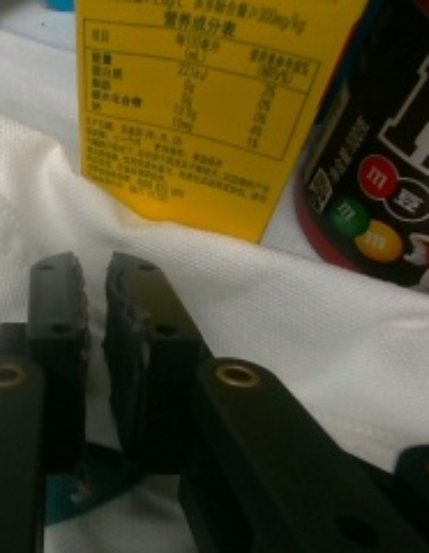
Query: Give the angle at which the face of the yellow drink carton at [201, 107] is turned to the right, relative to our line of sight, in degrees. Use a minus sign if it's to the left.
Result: -15
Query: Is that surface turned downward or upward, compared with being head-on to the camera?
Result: Down
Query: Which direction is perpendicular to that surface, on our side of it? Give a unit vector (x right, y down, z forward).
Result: [-0.24, 0.72, -0.66]
